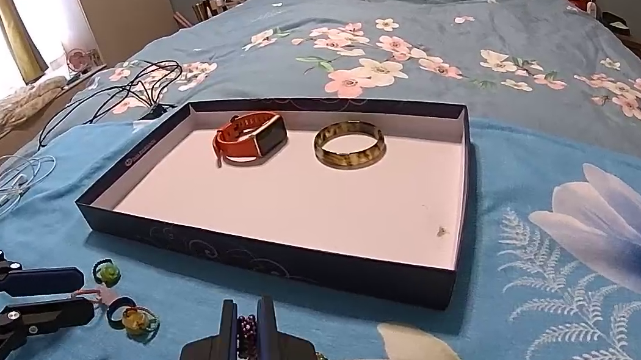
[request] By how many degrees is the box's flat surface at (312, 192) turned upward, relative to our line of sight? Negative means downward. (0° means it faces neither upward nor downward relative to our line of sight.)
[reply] 51
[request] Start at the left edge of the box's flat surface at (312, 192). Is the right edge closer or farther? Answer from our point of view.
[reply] closer
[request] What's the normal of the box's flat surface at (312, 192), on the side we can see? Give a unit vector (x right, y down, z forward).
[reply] x=-0.14, y=-0.79, z=-0.59
